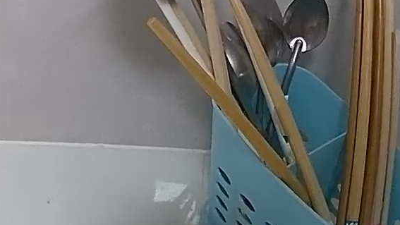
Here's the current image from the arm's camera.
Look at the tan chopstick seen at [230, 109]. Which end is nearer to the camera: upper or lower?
Upper
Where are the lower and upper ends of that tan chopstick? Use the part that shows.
[307, 202] and [149, 19]
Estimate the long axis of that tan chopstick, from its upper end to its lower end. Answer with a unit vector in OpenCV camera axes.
x=0.57, y=0.61, z=0.55
